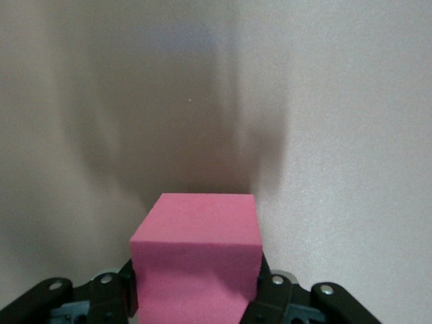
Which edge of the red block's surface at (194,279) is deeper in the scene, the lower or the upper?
lower
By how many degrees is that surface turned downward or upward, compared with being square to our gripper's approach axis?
down by 10 degrees
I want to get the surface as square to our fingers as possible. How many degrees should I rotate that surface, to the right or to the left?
turn it right by 3 degrees
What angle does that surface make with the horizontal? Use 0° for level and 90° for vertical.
5 degrees
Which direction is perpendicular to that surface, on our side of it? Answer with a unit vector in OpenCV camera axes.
[-0.05, 0.25, -0.97]
